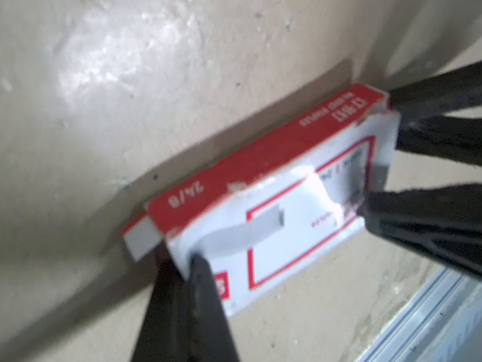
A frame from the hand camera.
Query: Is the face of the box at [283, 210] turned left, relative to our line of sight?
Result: No.
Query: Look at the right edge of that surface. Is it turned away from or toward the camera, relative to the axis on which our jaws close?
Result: Away.
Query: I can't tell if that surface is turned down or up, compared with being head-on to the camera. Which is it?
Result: Down.
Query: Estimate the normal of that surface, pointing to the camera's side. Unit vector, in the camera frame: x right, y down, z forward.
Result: [0.57, 0.52, -0.64]
